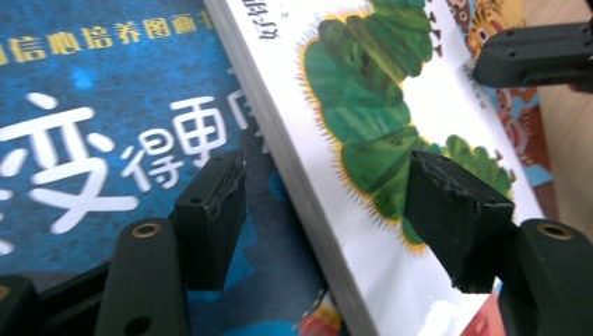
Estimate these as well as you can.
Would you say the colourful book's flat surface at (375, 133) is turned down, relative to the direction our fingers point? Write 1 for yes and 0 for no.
0
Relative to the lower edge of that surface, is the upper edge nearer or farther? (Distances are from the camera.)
farther
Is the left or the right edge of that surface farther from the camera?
right
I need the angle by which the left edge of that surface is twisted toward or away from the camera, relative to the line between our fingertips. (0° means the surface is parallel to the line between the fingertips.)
27 degrees toward
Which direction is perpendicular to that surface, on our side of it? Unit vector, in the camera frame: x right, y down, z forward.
[0.45, -0.18, -0.88]
